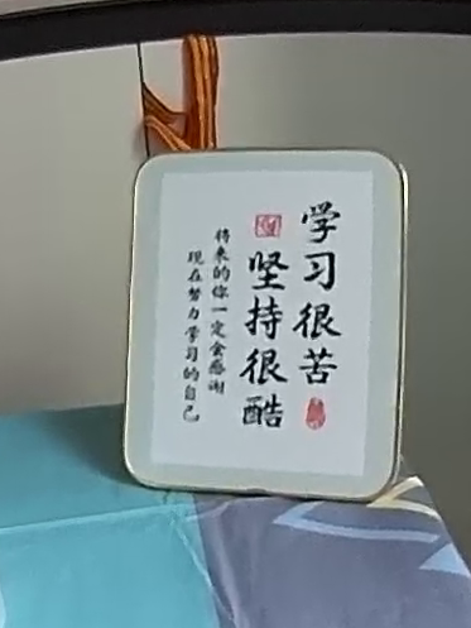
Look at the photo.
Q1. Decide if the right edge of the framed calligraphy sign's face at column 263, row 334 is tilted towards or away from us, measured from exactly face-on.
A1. towards

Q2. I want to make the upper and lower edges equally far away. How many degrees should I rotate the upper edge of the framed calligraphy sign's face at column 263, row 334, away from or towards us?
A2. turn it towards us by 4 deg

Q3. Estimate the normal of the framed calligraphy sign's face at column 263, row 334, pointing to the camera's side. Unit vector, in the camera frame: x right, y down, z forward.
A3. (-0.21, -0.09, -0.97)

